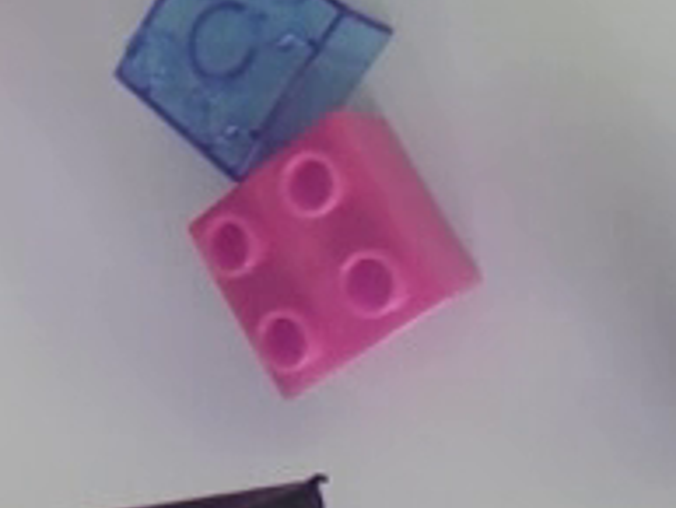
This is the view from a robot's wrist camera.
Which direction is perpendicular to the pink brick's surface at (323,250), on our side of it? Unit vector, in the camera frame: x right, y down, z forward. [-0.39, 0.13, -0.91]
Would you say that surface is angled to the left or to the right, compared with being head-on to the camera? To the left.
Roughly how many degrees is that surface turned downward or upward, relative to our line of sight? Downward by 8 degrees.
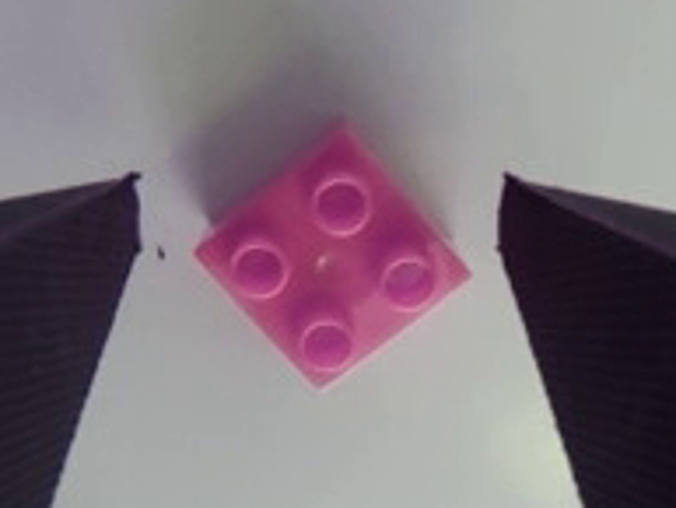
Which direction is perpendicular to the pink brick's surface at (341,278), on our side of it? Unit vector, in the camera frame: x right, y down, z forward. [0.02, -0.05, -1.00]
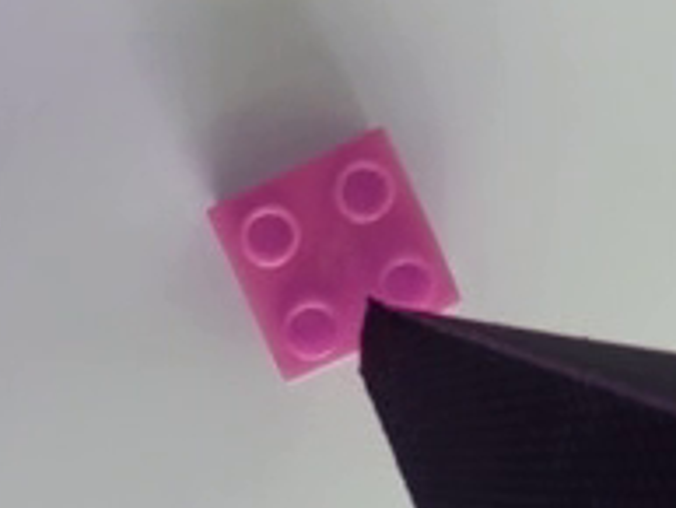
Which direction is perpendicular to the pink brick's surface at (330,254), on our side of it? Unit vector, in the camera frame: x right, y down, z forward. [0.05, -0.04, -1.00]
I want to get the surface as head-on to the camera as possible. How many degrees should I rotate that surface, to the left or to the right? Turn it to the left by 3 degrees.
